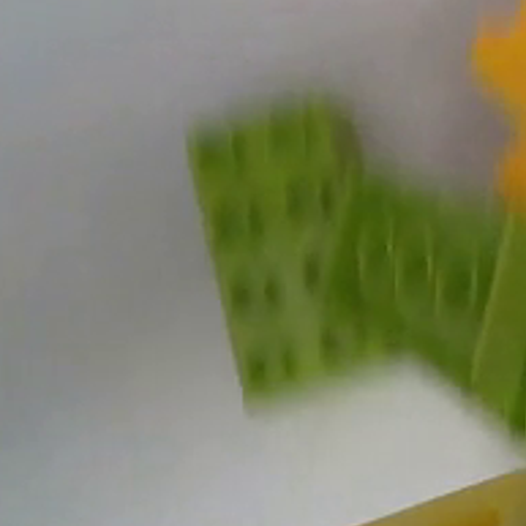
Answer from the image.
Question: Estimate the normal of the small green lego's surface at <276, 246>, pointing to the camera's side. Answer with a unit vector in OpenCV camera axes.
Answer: x=-0.37, y=-0.05, z=-0.93

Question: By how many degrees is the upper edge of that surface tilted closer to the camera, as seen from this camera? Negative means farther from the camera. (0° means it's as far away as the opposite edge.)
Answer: -4

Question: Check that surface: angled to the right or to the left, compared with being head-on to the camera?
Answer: left

